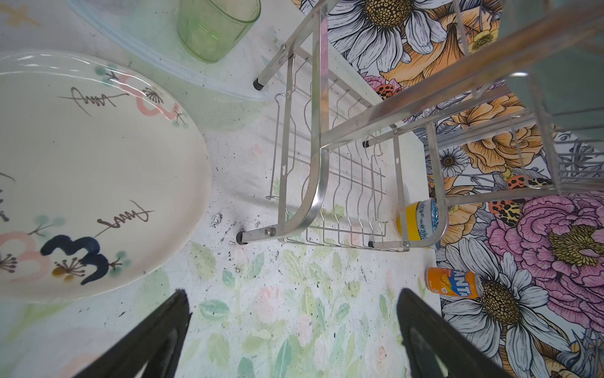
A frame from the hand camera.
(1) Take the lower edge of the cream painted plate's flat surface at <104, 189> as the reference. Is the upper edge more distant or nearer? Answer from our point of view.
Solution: more distant
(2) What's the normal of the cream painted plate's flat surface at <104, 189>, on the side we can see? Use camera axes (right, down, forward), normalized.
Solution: [0.65, -0.21, -0.73]
